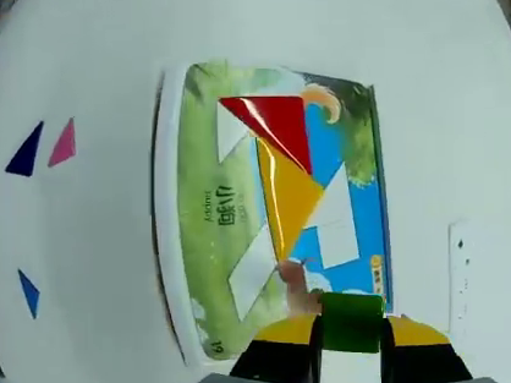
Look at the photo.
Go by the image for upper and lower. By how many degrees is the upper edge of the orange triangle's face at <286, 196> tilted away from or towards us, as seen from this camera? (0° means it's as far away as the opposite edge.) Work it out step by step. Normal (right, down, forward): [0.22, -0.09, -0.97]
Result: away from us by 5°
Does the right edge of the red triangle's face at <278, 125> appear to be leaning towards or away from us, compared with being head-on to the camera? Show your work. Normal (right, down, forward): [0.22, -0.11, -0.97]
Result: away from us
